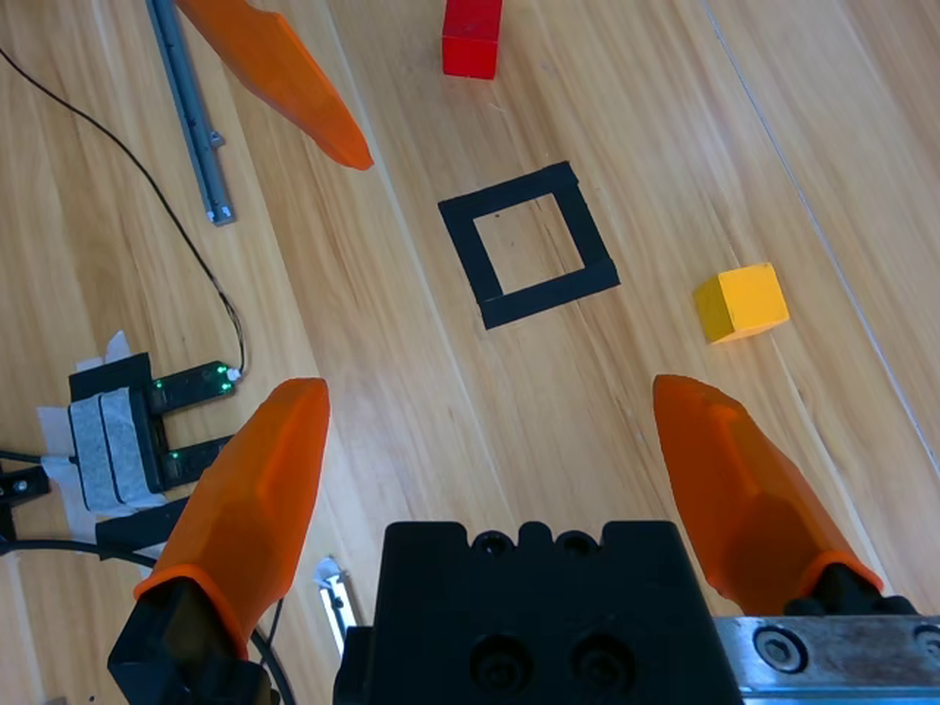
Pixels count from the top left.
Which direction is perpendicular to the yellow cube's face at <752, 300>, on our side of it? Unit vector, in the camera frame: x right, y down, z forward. [0.02, -0.20, -0.98]
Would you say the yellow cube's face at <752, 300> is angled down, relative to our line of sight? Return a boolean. false
